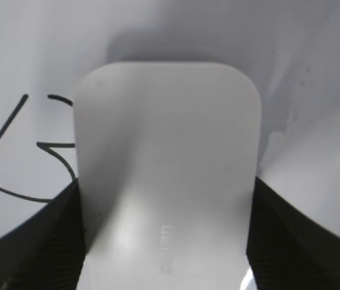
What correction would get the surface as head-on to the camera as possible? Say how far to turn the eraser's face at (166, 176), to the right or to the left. turn it 1 degree left
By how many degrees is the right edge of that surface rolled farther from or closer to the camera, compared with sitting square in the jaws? 1 degree closer
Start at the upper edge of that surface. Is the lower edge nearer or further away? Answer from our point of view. further away
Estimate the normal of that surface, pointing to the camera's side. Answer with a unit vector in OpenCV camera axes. (0.02, 0.29, -0.96)
